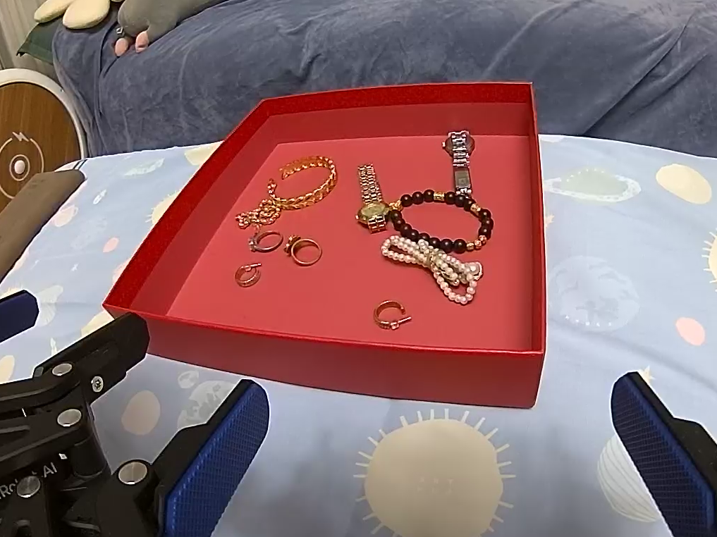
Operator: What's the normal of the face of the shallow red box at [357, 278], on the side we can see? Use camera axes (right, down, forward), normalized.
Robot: x=-0.24, y=-0.66, z=-0.71
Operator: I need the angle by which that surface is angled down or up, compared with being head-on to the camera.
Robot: Up by 41 deg.
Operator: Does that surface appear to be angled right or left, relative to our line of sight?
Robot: Left.
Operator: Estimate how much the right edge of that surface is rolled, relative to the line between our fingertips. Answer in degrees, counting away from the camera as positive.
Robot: -7
